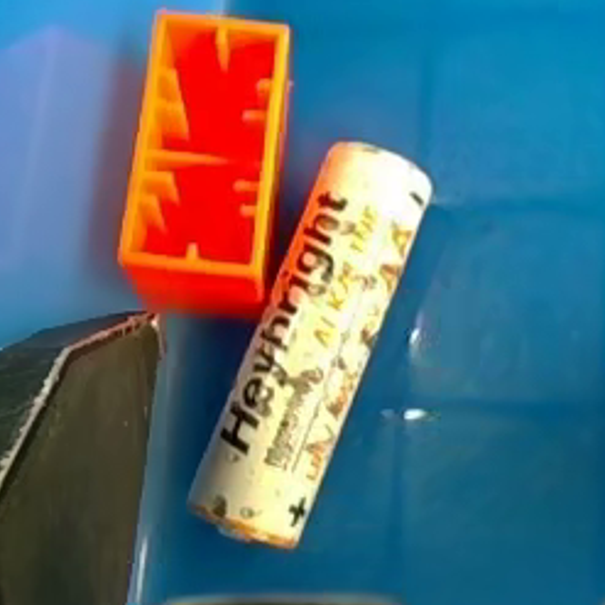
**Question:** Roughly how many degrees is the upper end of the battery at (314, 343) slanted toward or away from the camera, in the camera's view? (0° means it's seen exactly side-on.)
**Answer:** 5° away

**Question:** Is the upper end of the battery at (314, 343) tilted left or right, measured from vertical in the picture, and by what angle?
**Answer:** 20° right

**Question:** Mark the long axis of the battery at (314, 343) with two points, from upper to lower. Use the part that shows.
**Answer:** (384, 150) and (243, 539)

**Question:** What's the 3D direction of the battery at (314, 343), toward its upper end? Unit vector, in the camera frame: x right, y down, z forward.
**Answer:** [0.34, -0.93, 0.13]

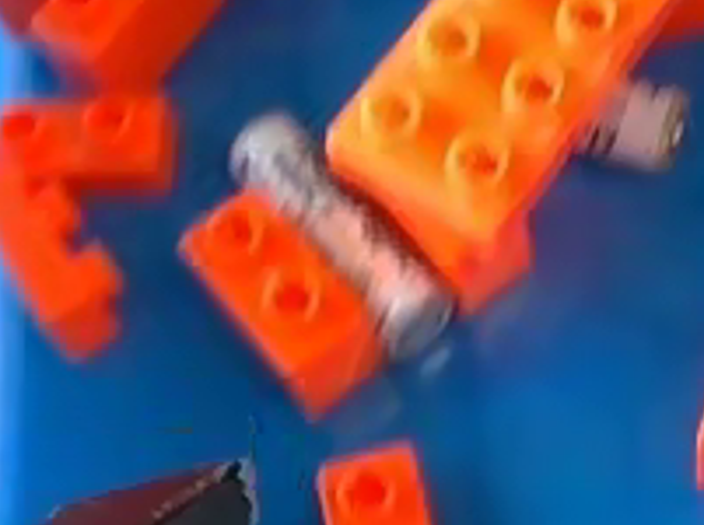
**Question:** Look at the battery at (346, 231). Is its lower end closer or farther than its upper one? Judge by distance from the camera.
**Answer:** closer

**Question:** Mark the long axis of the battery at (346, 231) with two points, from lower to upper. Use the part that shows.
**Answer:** (441, 336) and (248, 122)

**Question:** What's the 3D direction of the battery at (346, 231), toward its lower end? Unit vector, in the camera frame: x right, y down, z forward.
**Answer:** [0.58, 0.65, -0.49]

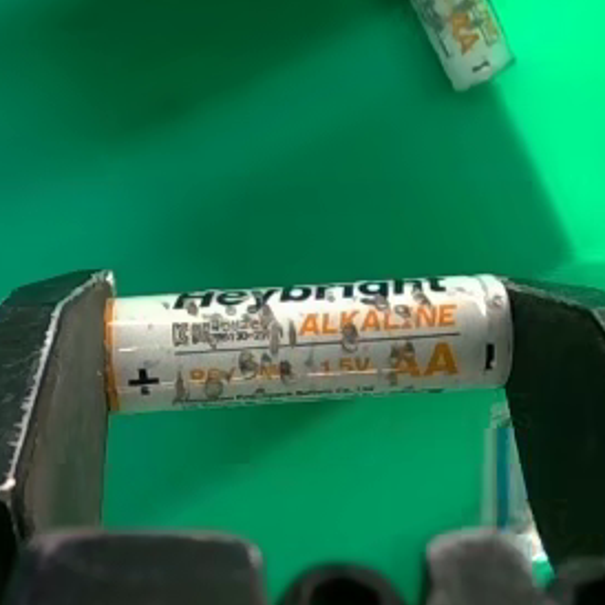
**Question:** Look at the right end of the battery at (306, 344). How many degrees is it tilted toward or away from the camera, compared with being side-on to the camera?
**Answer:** 3° away

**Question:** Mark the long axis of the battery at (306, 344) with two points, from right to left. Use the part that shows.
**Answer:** (511, 331) and (106, 356)

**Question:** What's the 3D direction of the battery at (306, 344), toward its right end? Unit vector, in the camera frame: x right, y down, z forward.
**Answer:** [1.00, -0.06, 0.05]

